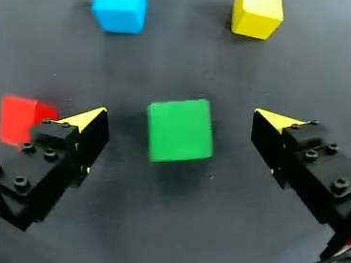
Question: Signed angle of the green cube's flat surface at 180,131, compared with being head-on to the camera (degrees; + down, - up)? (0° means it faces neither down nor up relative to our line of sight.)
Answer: 1

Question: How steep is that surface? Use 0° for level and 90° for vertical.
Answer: 1 degree

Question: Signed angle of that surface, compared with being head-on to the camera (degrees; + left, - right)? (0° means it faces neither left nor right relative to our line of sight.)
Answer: -4

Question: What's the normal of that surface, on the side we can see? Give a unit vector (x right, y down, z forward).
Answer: [0.04, 0.01, -1.00]

